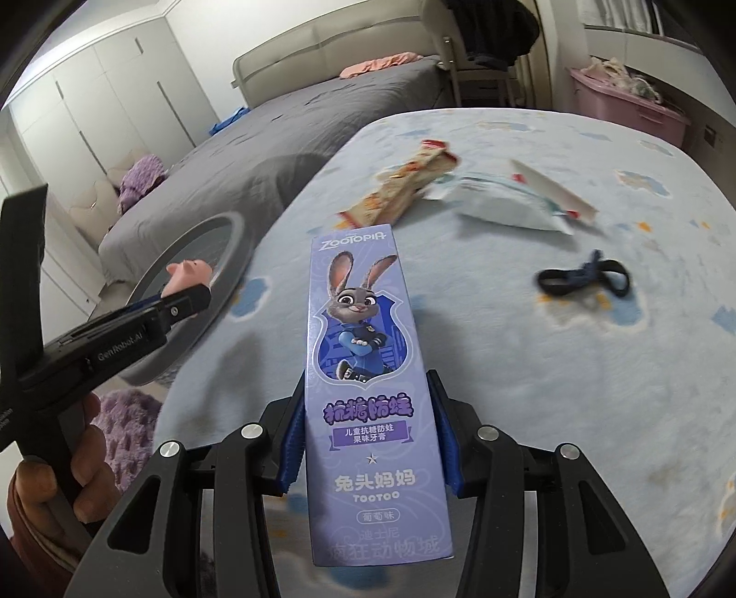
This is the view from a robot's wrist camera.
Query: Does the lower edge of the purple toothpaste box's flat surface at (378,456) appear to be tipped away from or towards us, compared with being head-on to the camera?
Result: towards
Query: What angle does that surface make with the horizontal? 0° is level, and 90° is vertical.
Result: 9°
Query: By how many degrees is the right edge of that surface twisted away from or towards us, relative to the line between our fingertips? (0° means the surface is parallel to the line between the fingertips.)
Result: 8° towards
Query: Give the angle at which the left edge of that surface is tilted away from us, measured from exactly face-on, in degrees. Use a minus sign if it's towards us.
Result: 6
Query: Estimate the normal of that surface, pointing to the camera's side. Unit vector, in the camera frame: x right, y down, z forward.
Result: x=-0.13, y=-0.65, z=-0.75
